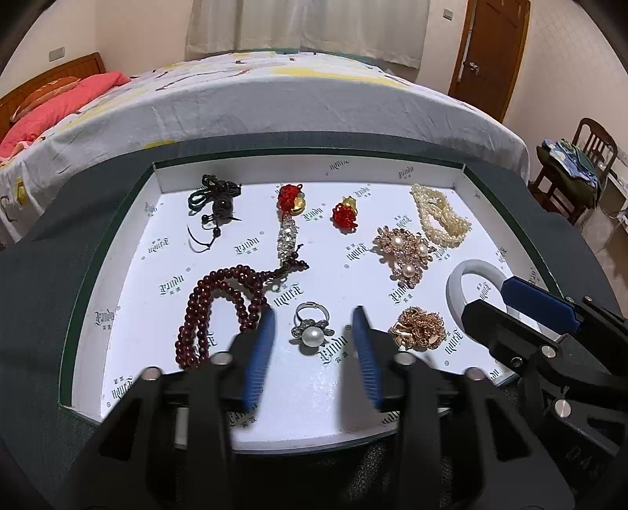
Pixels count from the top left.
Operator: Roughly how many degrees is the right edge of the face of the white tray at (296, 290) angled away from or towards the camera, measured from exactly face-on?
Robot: Away from the camera by 1°.
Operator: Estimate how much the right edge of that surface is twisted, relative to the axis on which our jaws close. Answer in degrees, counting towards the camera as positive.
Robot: -4
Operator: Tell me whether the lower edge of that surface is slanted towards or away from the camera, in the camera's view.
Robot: Towards the camera.
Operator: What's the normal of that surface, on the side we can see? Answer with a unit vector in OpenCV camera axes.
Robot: [0.08, -0.64, -0.77]
